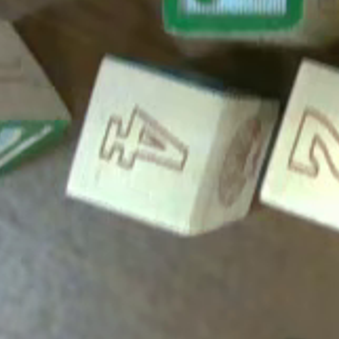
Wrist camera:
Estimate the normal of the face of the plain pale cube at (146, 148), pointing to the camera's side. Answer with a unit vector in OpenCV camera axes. x=-0.48, y=0.07, z=-0.88
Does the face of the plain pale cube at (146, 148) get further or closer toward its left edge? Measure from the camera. Further.
